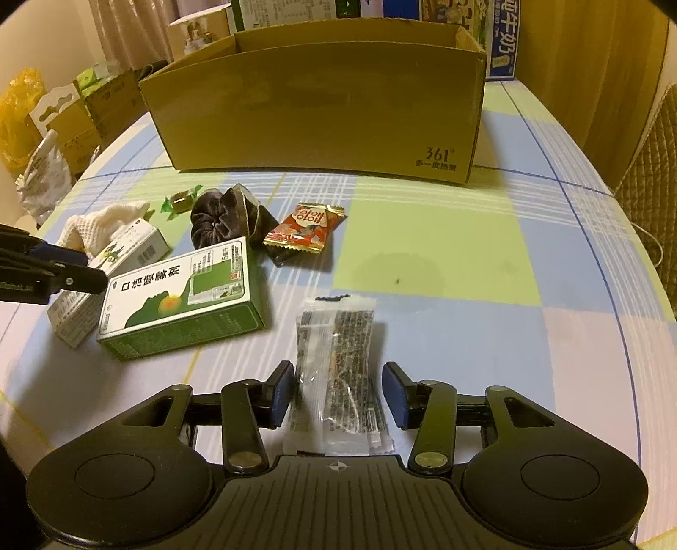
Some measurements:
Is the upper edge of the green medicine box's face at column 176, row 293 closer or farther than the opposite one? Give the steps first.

Normal (right, down, forward): (-0.07, -0.63, -0.78)
Result: Farther.

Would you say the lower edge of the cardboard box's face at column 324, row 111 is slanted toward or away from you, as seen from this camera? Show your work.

Normal (right, down, forward): (-0.24, 0.79, -0.57)
Result: Away.

